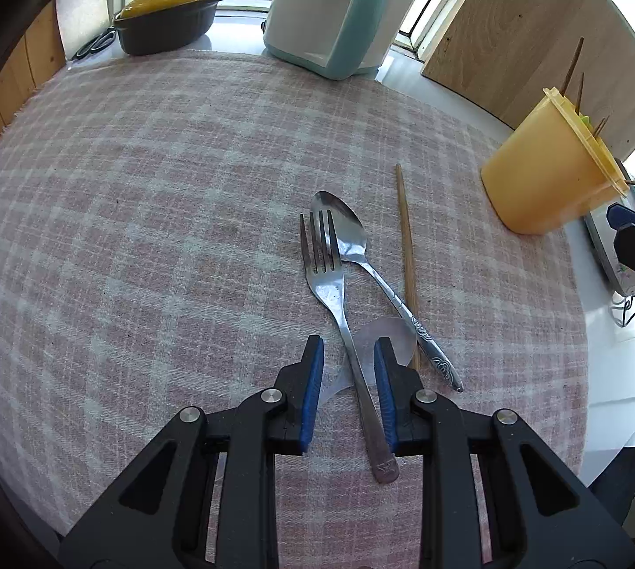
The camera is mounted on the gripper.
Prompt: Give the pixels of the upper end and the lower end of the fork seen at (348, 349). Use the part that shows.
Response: (308, 212) and (391, 482)

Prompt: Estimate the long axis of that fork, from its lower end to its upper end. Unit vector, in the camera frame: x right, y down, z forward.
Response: [-0.26, -0.94, 0.23]

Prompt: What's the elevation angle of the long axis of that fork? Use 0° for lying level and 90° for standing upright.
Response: 1 deg

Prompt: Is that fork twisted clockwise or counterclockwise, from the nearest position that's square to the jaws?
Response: Counterclockwise

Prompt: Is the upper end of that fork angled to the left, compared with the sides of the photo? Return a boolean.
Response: True

